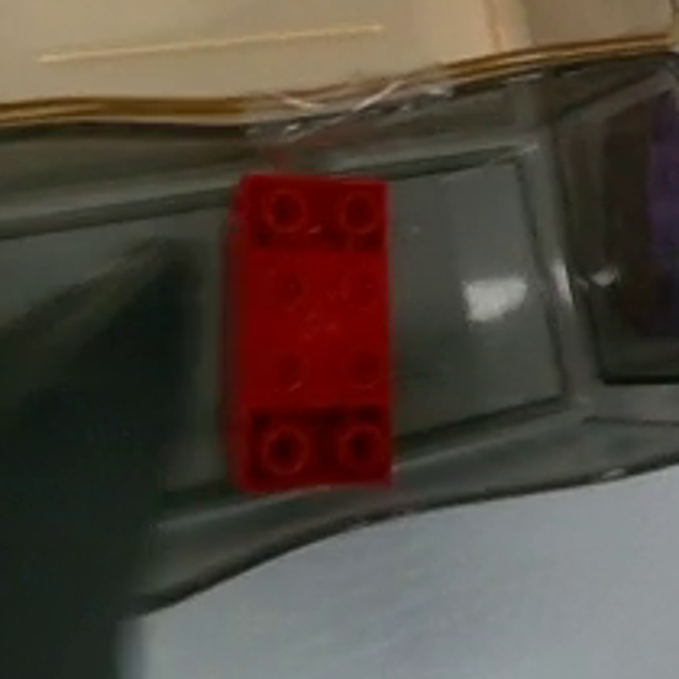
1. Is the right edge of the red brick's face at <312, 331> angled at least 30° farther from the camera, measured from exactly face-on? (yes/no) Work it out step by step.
Normal (right, down, forward): [0.28, -0.07, -0.96]
Result: no
